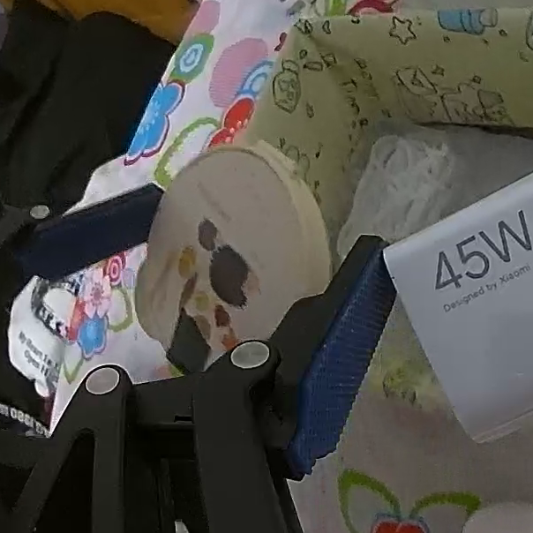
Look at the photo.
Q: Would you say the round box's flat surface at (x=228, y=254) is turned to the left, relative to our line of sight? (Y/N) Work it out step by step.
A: Normal (right, down, forward): x=-0.67, y=-0.11, z=-0.74
Result: Y
